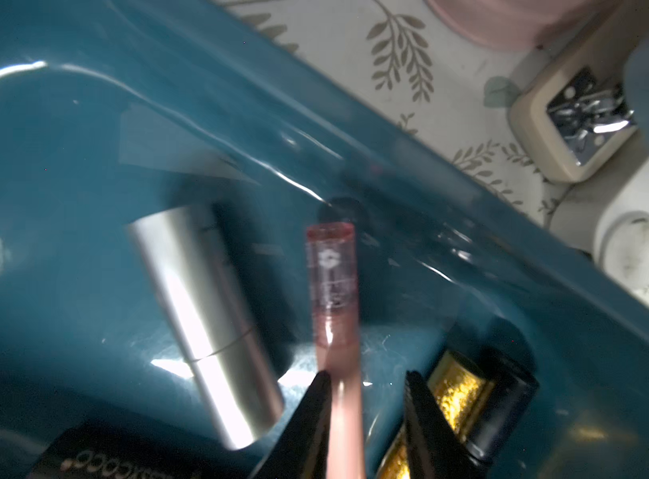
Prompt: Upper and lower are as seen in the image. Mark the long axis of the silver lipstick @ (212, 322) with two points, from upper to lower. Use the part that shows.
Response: (167, 209) and (258, 439)

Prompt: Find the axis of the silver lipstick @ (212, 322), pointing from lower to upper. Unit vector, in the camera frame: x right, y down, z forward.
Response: x=-0.28, y=-0.94, z=-0.18

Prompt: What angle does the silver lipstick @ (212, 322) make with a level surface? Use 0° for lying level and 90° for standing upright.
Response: 1 degree

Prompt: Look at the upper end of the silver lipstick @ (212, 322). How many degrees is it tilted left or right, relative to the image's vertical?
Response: Left by 22 degrees

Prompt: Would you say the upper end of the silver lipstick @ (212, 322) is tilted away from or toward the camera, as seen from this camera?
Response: Toward the camera

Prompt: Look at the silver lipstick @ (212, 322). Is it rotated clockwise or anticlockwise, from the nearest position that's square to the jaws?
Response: Anticlockwise

